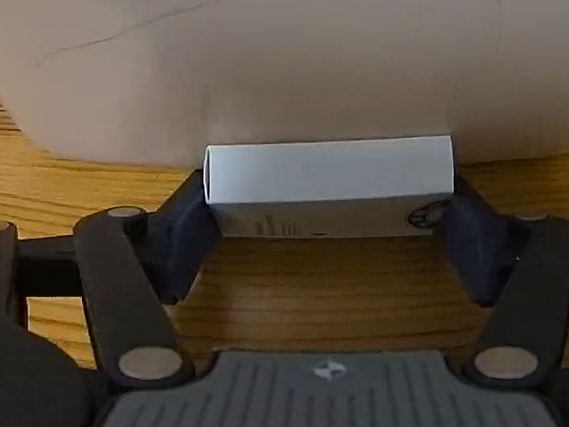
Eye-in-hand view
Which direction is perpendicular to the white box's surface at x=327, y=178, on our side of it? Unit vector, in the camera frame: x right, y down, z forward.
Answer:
(-0.07, -0.38, -0.92)
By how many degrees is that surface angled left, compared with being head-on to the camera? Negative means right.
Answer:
1
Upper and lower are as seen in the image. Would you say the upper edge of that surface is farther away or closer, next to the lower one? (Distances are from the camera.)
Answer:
farther away
